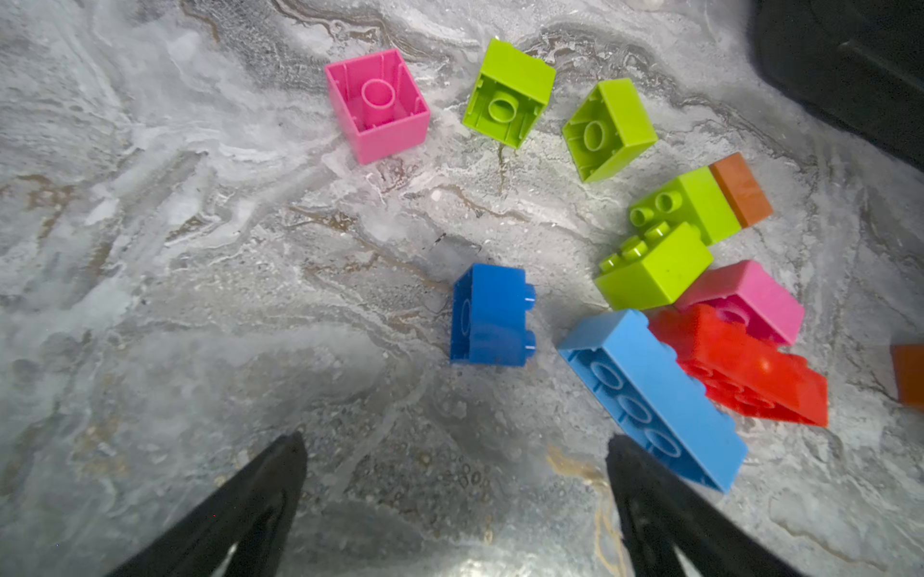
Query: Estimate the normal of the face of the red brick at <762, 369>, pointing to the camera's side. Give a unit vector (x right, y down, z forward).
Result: [0.22, -0.18, -0.96]
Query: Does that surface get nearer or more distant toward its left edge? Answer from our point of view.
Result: Nearer.
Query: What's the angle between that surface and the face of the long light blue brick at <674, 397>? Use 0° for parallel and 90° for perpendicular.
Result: 1°.
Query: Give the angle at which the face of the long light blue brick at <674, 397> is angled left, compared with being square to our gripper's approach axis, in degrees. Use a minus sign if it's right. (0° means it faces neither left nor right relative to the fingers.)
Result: -16
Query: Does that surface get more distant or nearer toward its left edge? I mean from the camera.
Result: Nearer.
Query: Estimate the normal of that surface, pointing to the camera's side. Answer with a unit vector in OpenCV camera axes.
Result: [0.23, -0.19, -0.95]
